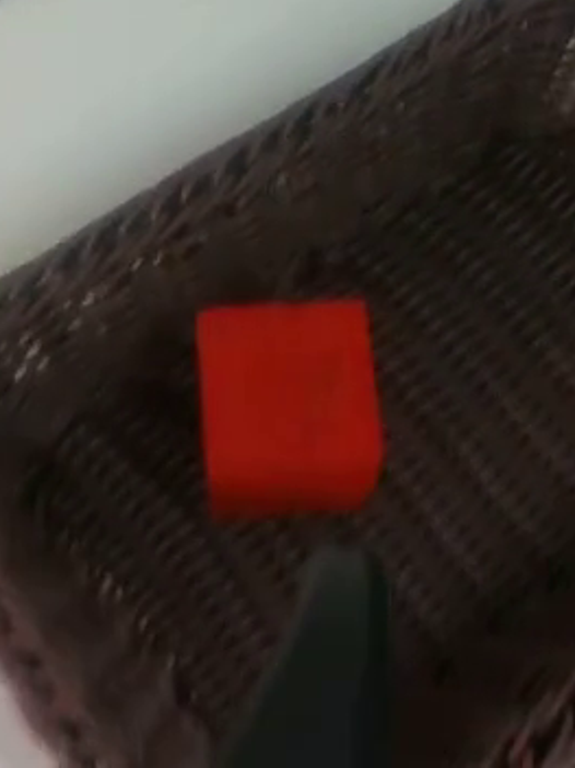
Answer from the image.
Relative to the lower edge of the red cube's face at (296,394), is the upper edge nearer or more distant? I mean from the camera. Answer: more distant
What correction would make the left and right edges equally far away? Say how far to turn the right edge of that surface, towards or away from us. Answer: turn it towards us by 5°
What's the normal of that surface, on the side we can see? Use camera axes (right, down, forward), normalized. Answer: [0.08, -0.27, -0.96]
